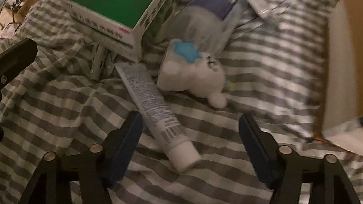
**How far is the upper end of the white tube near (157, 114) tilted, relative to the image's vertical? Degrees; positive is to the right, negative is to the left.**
-31

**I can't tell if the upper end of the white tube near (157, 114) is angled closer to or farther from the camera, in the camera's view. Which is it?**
farther

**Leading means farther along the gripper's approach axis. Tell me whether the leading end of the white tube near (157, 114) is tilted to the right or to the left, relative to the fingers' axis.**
left

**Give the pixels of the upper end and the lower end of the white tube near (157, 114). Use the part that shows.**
(126, 58) and (191, 166)

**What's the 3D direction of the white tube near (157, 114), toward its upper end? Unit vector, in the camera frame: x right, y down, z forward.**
x=-0.52, y=-0.72, z=0.46

